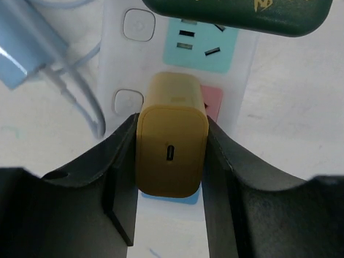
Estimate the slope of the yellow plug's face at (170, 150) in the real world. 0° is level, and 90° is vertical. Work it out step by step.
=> Normal (right, down, forward): x=0.00, y=0.36, z=-0.93
Up: x=-0.03, y=0.46, z=-0.89
Result: 6 degrees
